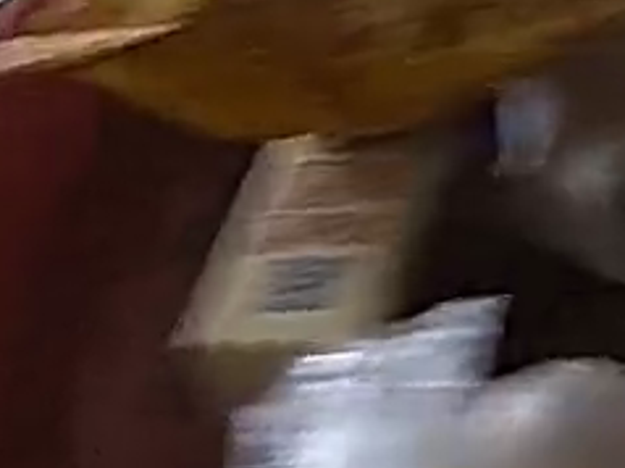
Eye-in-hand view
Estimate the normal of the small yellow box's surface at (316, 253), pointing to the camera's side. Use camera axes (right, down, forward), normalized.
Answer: x=-0.25, y=-0.76, z=-0.60
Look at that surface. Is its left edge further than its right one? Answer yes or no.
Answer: yes
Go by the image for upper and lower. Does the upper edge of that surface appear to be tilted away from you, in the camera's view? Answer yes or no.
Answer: yes
